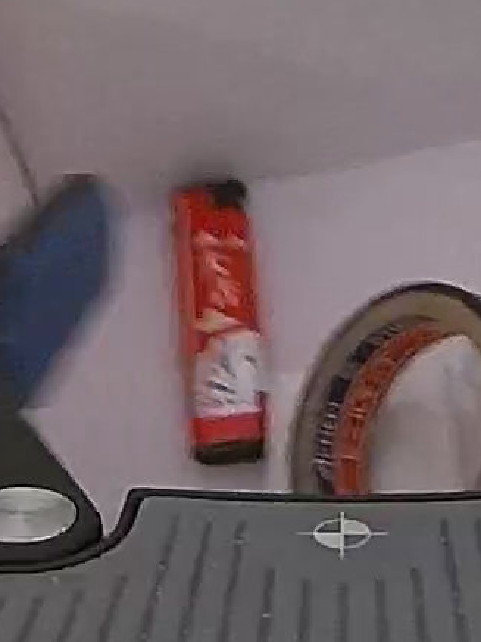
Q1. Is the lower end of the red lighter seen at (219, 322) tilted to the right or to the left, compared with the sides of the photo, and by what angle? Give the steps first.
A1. Ends: lower (231, 463); upper (209, 181)
Result: to the right by 5°

